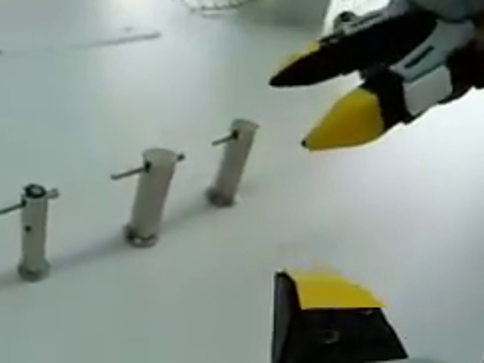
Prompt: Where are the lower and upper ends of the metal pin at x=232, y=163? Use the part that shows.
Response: x=217, y=206 and x=246, y=119

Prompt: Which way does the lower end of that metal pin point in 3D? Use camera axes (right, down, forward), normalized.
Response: [-0.30, 0.82, 0.49]

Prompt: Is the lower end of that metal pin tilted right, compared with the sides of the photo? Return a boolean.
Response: False

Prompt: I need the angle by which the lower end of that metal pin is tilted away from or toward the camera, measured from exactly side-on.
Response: 28° away from the camera

